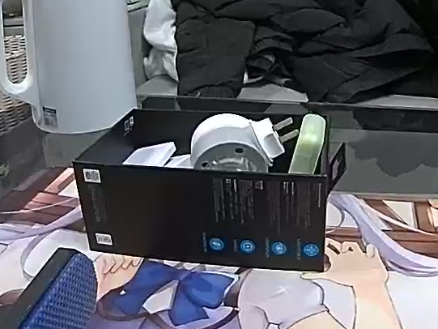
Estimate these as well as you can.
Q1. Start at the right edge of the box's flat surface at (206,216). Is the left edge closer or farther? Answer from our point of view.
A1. farther

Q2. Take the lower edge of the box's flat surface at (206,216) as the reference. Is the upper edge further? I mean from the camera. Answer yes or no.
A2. no

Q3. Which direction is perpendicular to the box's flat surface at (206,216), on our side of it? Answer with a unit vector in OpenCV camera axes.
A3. (-0.23, 0.42, -0.88)

